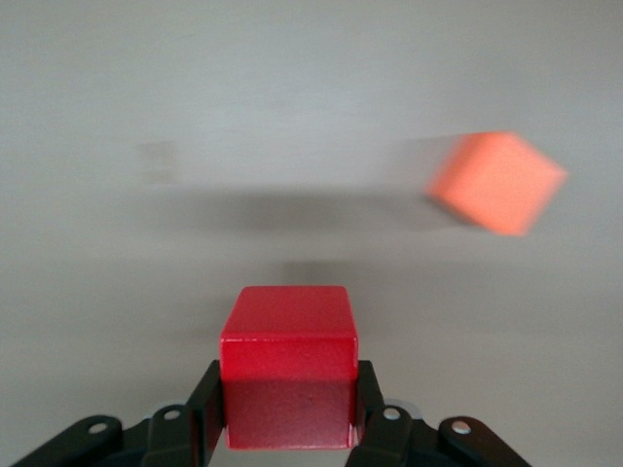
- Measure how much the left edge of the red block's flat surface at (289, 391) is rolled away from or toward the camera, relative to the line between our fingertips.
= 2 degrees toward
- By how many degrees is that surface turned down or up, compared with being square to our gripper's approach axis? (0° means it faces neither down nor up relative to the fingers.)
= 7 degrees down
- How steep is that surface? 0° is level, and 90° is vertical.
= 1 degree
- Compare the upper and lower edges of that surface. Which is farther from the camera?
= lower
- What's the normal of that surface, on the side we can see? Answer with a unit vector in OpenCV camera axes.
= x=0.03, y=0.20, z=-0.98
